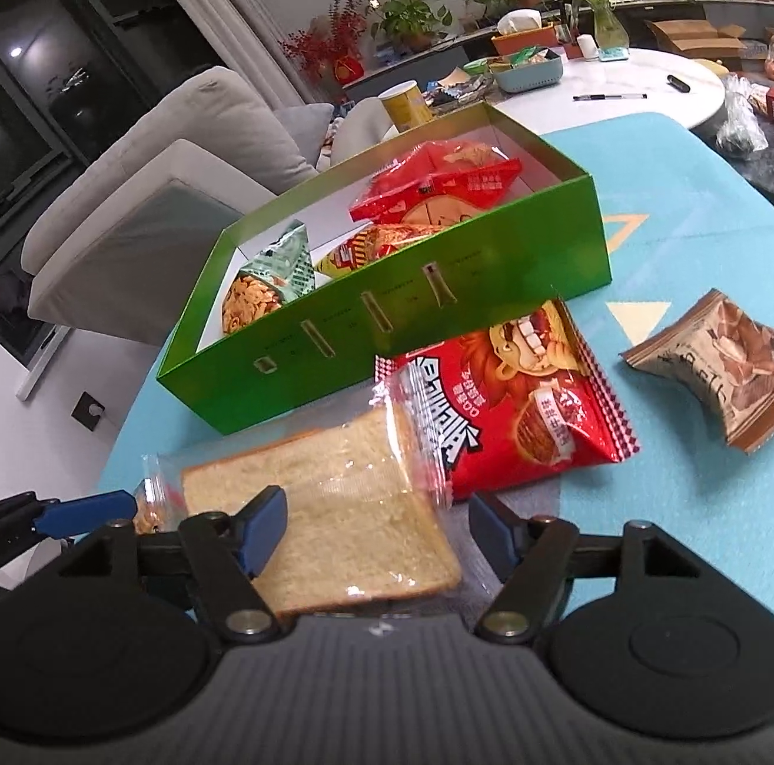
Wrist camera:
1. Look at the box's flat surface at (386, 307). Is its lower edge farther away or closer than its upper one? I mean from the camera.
farther away
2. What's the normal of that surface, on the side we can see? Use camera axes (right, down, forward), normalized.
[0.06, 0.71, -0.70]
